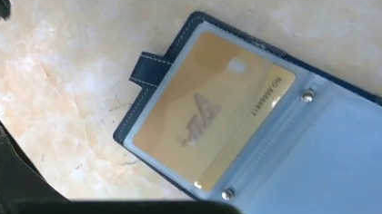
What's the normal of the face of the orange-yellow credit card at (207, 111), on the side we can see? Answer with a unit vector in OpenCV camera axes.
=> [-0.12, 0.14, -0.98]
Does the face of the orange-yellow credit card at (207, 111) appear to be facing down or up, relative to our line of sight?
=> Down
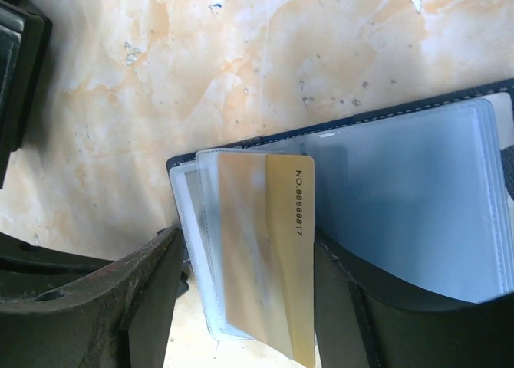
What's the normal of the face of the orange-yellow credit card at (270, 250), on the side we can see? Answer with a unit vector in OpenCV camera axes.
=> [-0.67, 0.16, -0.73]
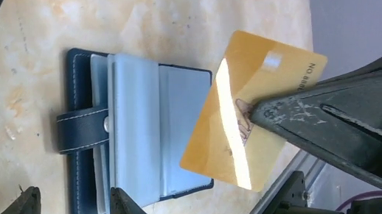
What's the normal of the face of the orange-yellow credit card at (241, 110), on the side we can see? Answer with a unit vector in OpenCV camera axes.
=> [0.20, 0.10, -0.97]
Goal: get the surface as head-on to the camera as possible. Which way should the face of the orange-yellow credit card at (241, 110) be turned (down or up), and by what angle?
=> Turn it up by 7°
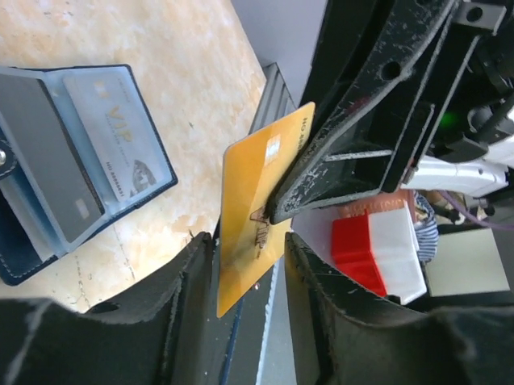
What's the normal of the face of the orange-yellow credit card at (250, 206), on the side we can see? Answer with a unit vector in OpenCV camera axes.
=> [0.79, 0.41, -0.46]
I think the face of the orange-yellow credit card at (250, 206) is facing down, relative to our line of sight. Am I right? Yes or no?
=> Yes
